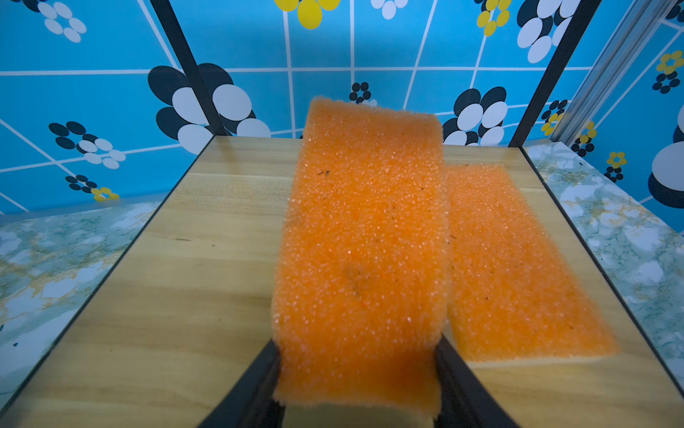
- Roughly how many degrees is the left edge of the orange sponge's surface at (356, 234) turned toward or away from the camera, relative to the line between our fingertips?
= 2 degrees toward
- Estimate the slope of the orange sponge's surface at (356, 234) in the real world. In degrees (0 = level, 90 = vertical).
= 17 degrees
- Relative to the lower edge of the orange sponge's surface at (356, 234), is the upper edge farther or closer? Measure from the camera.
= Farther
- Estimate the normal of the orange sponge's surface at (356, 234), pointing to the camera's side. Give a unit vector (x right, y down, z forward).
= [-0.01, -0.42, -0.91]
